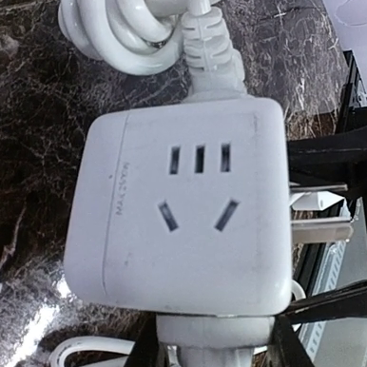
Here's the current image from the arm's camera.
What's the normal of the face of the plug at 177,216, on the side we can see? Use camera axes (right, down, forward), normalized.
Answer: x=-0.25, y=-0.33, z=-0.91
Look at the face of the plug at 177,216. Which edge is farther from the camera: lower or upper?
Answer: the upper edge
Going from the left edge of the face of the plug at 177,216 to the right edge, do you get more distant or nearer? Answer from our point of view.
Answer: nearer
